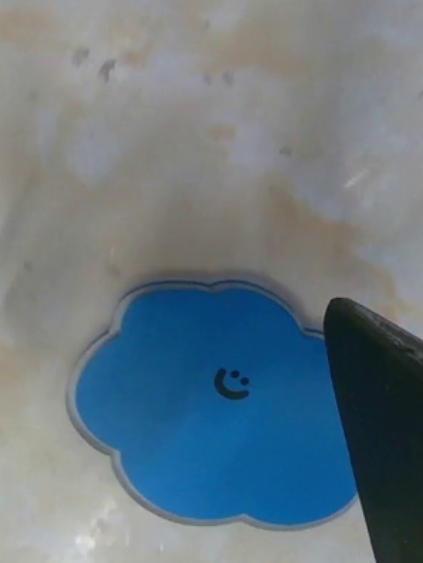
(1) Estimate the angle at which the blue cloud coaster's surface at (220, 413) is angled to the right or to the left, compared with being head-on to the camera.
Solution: 3° right
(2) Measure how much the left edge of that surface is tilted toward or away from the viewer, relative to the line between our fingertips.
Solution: 3° away
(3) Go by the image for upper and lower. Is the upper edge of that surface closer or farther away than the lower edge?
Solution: Closer
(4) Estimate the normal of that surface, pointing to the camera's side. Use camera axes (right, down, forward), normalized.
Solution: x=0.03, y=0.37, z=-0.93
